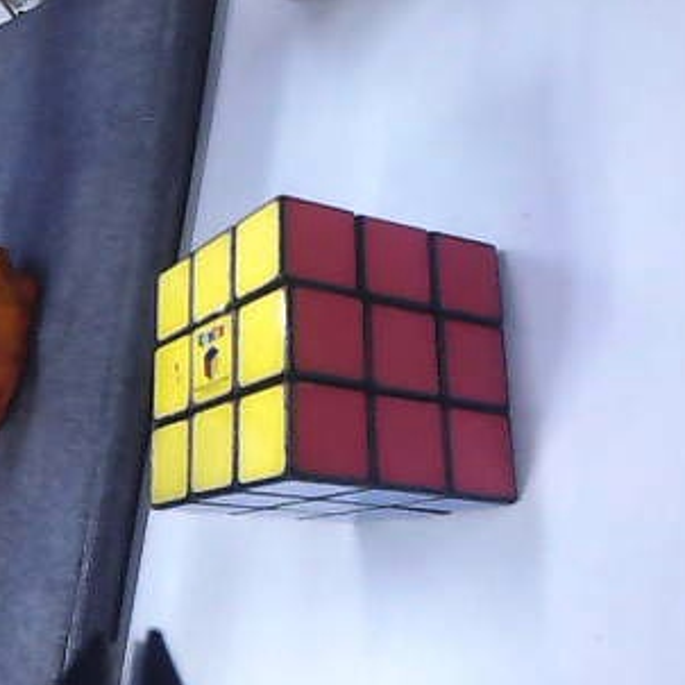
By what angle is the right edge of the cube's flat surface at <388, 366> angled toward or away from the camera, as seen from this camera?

38° away

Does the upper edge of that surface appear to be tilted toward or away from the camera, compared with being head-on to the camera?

away

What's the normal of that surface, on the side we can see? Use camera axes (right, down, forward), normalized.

x=0.57, y=-0.20, z=-0.80

